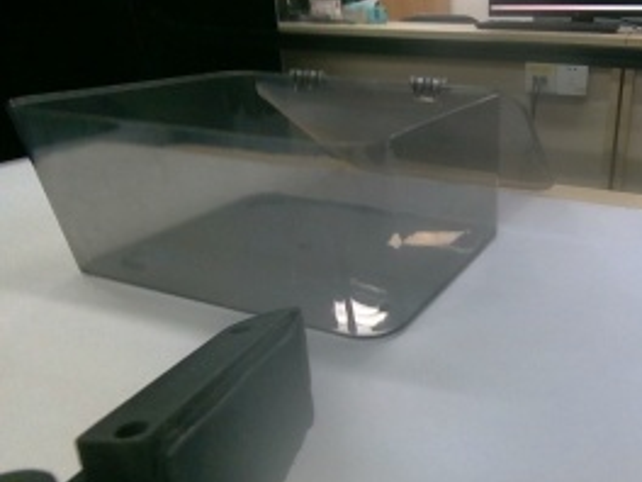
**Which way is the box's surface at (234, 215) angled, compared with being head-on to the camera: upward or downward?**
Down.

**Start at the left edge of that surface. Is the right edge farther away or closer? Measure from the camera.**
Closer.

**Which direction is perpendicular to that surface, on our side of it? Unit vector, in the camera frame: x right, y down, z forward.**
x=-0.58, y=0.40, z=-0.71

